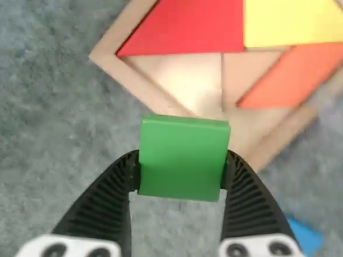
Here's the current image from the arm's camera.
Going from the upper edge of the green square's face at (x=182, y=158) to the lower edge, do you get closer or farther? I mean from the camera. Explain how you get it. Normal (right, down, forward): (-0.08, 0.30, -0.95)
Result: farther
